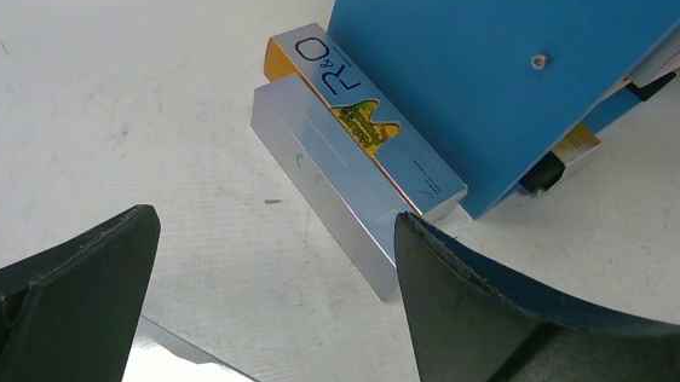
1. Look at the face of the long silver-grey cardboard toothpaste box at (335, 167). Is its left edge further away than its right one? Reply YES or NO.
NO
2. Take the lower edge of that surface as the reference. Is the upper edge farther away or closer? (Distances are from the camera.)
farther away
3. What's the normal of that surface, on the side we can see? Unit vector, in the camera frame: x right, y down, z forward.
(0.22, -0.51, -0.83)
